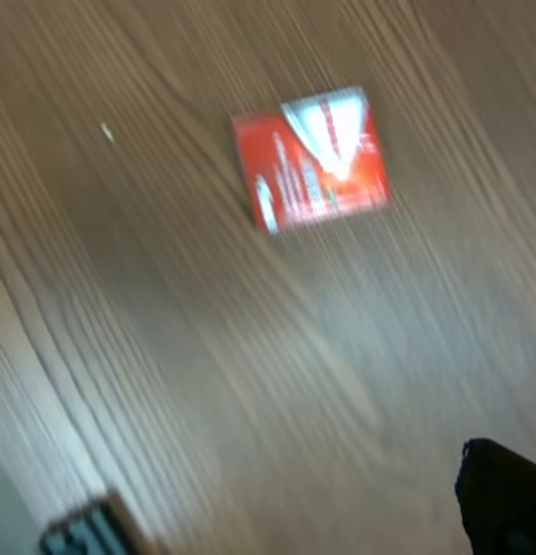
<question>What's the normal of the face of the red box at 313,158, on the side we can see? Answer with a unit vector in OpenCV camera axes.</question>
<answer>[0.05, 0.05, -1.00]</answer>
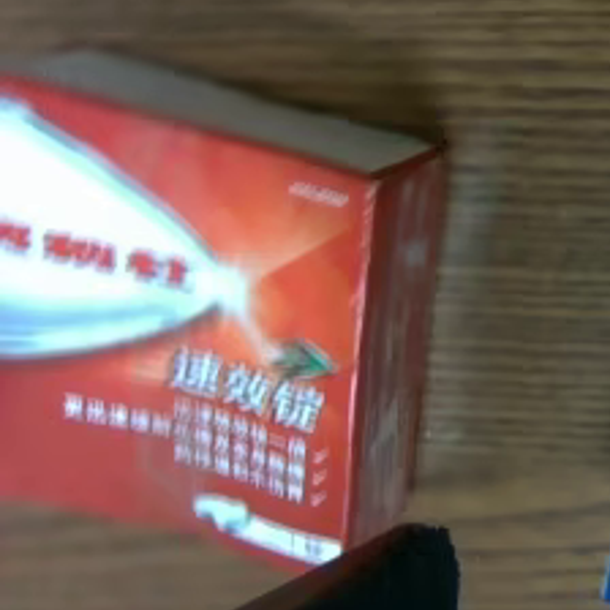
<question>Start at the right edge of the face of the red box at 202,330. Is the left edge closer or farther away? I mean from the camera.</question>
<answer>Farther away</answer>
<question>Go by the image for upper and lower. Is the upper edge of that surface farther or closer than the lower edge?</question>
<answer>Closer</answer>
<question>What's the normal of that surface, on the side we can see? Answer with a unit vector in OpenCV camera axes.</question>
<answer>[-0.54, 0.38, -0.75]</answer>
